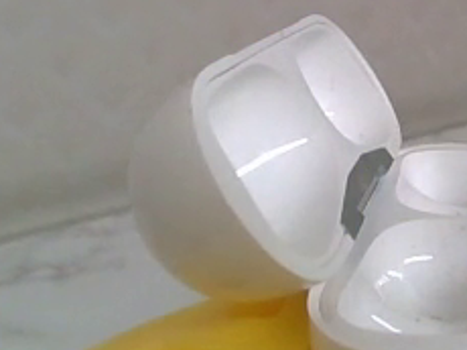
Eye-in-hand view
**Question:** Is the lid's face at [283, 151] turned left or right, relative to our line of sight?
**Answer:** Right

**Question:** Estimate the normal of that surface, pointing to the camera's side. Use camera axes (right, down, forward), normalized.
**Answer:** [0.78, -0.43, -0.46]

